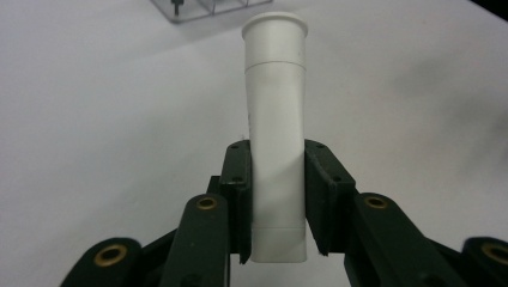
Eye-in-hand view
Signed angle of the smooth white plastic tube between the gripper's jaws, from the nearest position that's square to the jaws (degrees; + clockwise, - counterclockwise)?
-2

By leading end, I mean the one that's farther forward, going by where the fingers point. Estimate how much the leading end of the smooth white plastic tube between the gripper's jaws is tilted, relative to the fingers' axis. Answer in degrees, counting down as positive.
-65

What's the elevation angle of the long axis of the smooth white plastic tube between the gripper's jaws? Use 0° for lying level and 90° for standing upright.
27 degrees

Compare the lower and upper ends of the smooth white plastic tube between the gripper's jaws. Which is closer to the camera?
The lower end

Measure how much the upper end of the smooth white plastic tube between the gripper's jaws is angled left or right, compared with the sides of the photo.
2 degrees left

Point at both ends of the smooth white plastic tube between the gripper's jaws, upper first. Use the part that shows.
<271, 12> and <279, 262>

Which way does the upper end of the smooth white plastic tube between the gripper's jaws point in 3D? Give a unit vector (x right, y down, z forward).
(-0.02, -0.99, 0.11)

